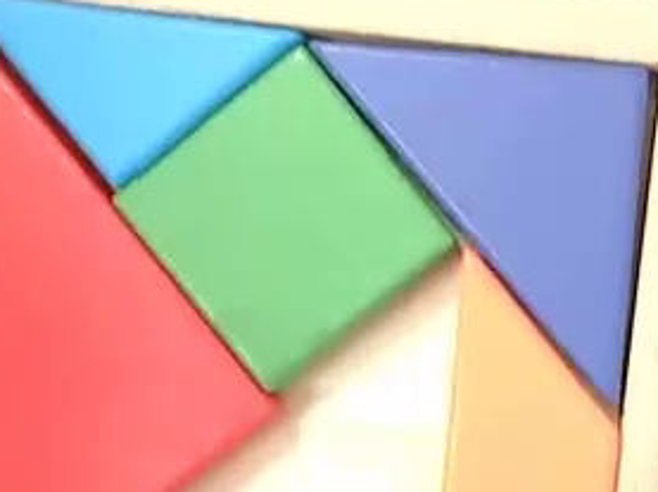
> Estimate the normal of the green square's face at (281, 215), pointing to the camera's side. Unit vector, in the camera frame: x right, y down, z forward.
[-0.26, -0.10, -0.96]
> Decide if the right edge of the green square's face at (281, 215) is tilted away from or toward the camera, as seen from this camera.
toward
